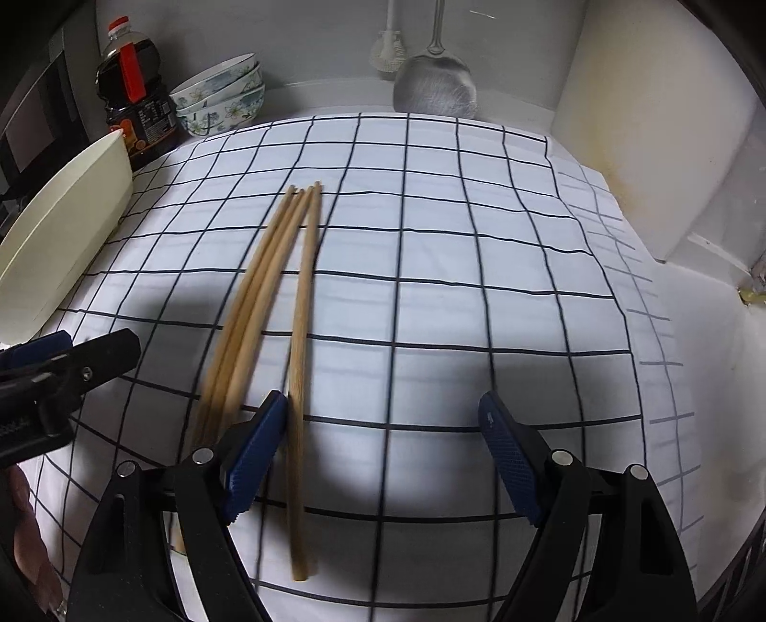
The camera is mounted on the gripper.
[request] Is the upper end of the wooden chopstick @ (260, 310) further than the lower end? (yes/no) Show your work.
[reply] Ends: upper (311, 186); lower (225, 439)
Axis, lower to upper (right, down, forward): (0.08, -0.83, 0.55)
Result: yes
